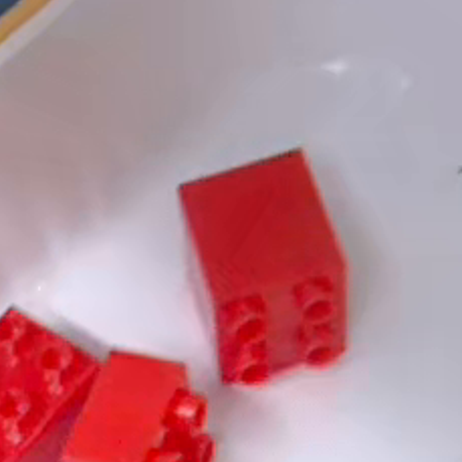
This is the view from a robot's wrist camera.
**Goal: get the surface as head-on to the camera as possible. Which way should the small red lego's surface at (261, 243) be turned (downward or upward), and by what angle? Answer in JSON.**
{"turn": "down", "degrees": 41}

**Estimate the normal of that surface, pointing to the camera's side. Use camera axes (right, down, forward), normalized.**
(-0.11, -0.66, -0.74)

